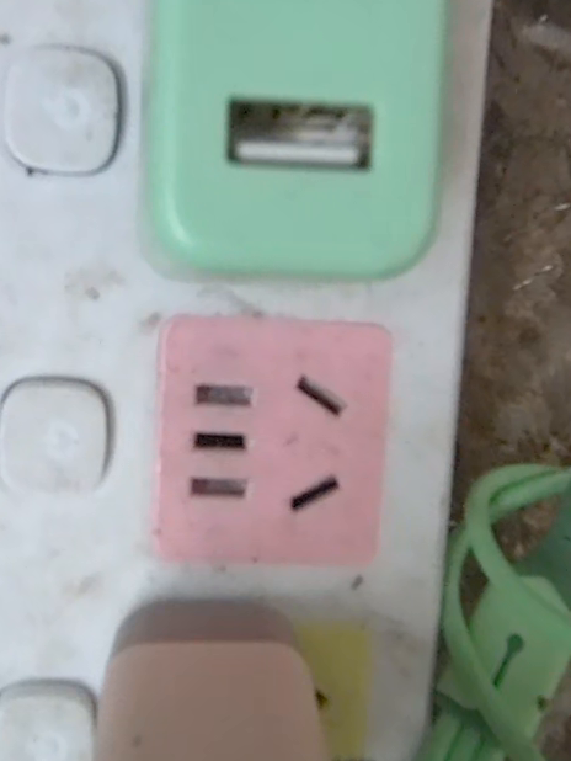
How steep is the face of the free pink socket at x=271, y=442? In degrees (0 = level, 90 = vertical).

0 degrees

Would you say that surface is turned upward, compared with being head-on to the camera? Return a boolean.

false

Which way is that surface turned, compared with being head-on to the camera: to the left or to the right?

right

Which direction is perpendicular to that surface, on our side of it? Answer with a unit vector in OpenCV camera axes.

x=0.19, y=0.16, z=-0.97

